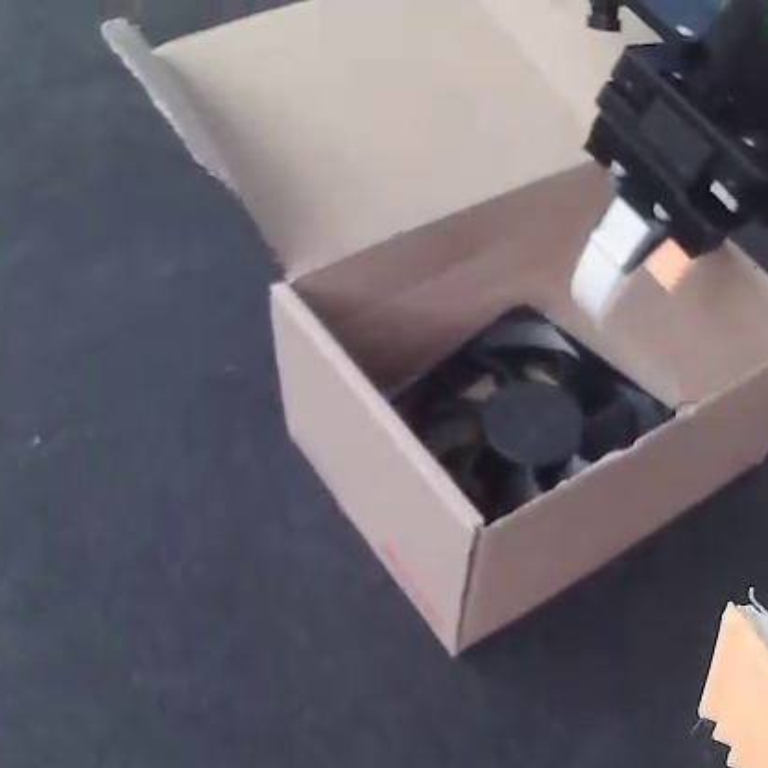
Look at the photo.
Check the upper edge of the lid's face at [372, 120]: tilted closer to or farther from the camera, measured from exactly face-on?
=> farther
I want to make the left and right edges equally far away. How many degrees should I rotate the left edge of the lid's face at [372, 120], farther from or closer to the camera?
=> turn it farther from the camera by 13°
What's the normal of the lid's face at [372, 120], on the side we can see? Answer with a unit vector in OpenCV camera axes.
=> x=0.19, y=-0.38, z=-0.91
